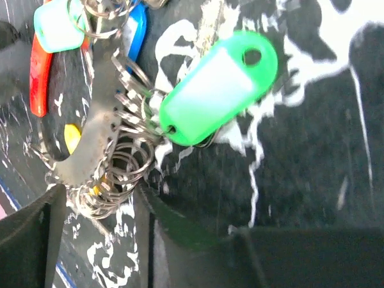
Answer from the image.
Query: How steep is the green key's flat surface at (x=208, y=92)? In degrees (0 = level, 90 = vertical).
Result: 6°
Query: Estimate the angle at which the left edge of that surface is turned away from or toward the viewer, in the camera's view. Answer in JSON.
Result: {"direction": "away", "degrees": 24}
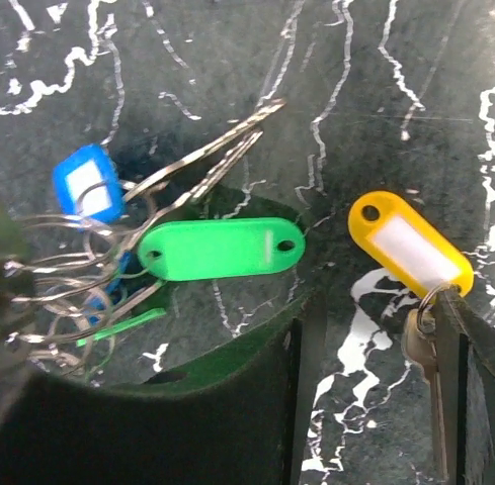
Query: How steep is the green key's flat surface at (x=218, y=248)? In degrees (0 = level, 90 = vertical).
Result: 23°
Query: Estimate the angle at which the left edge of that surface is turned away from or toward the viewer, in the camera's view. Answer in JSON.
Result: {"direction": "away", "degrees": 3}
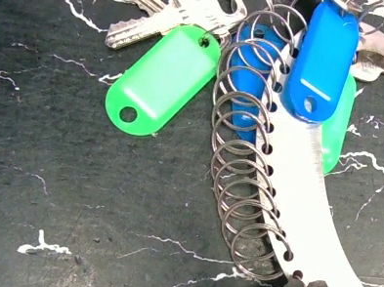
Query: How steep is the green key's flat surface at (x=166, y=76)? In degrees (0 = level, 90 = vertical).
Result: 1°
